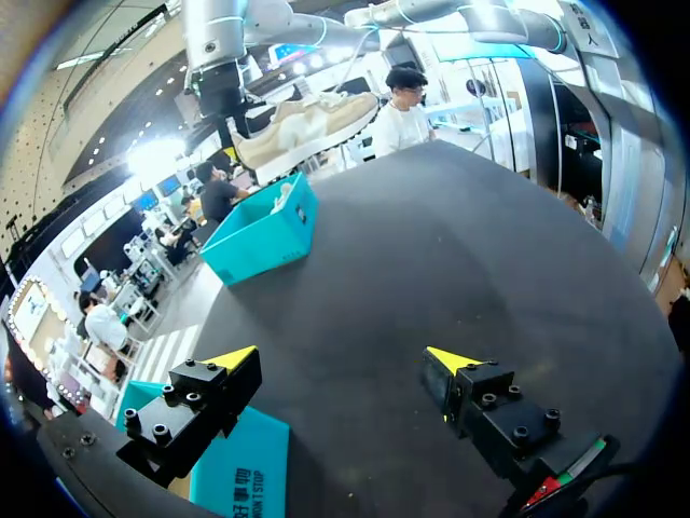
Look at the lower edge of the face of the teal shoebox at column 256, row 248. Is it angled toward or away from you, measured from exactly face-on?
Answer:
Away.
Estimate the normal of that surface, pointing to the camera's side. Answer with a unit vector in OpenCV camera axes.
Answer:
x=0.05, y=0.60, z=-0.80
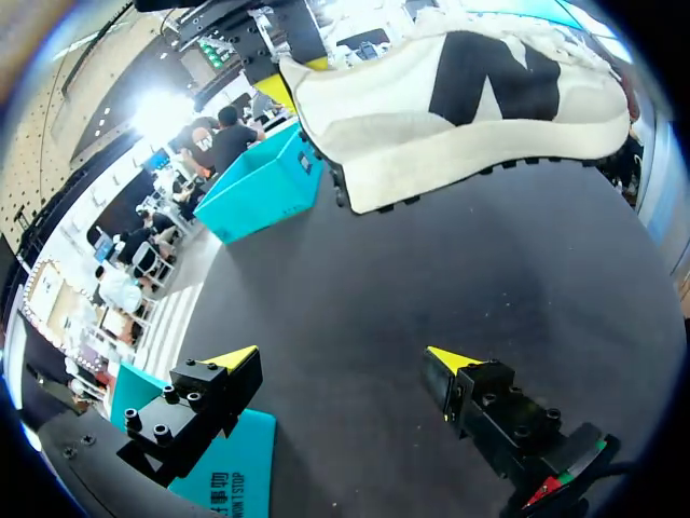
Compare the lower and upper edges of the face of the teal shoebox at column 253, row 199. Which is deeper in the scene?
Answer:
Lower.
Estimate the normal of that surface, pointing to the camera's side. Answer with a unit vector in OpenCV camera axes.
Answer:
x=-0.01, y=0.77, z=-0.64
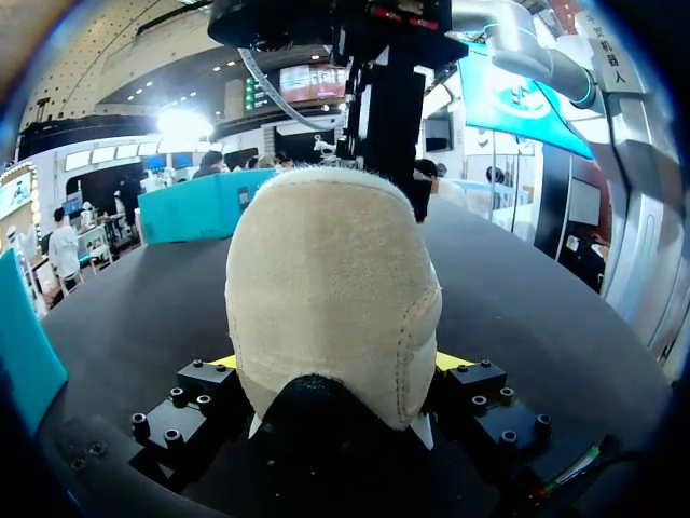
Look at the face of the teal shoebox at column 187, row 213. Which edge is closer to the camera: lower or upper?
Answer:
Upper.
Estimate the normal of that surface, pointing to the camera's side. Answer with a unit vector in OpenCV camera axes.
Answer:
x=-0.04, y=0.41, z=-0.91
